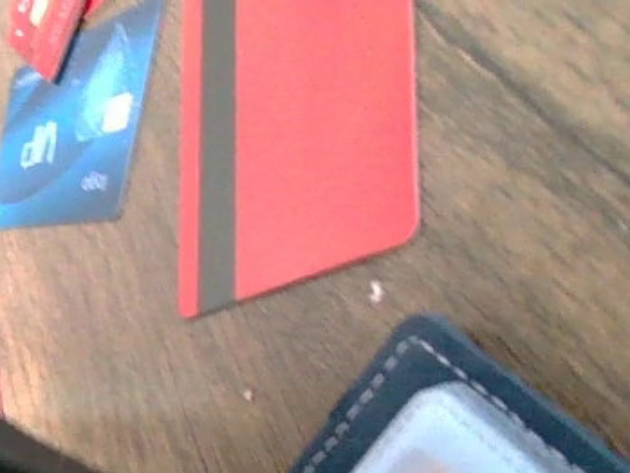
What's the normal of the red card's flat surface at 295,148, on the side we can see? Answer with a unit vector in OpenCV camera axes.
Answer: (-0.65, -0.27, -0.71)
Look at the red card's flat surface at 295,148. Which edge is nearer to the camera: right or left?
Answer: Right
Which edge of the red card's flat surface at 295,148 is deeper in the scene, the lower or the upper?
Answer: Upper
